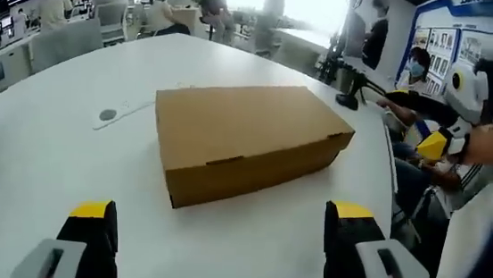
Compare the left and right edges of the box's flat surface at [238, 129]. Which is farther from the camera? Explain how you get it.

Normal (right, down, forward): x=0.21, y=-0.74, z=-0.65
Result: Right

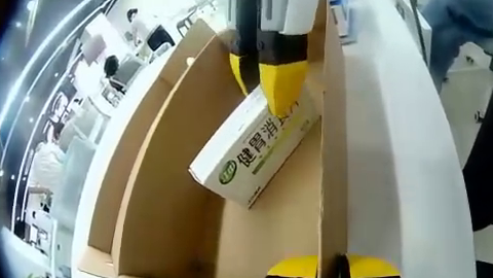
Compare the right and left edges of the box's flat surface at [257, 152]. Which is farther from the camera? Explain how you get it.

Normal (right, down, forward): x=0.53, y=0.37, z=-0.76
Result: Right

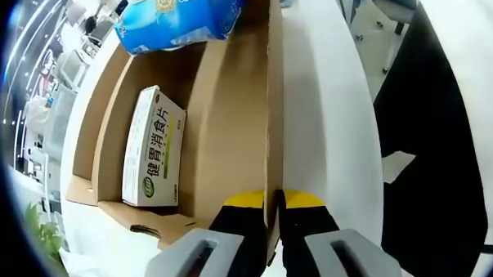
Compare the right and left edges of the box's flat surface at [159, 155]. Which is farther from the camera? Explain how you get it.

Normal (right, down, forward): x=0.96, y=-0.05, z=-0.28
Result: Right

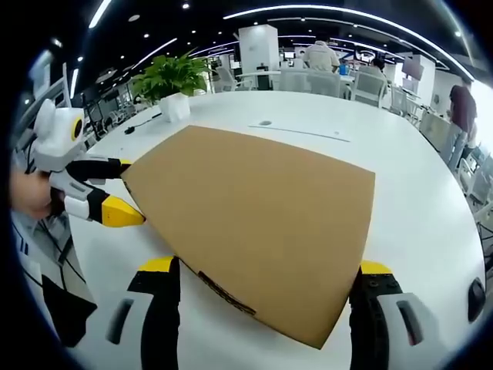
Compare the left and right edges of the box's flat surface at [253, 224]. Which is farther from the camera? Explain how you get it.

Normal (right, down, forward): x=-0.16, y=-0.71, z=-0.69
Result: Left

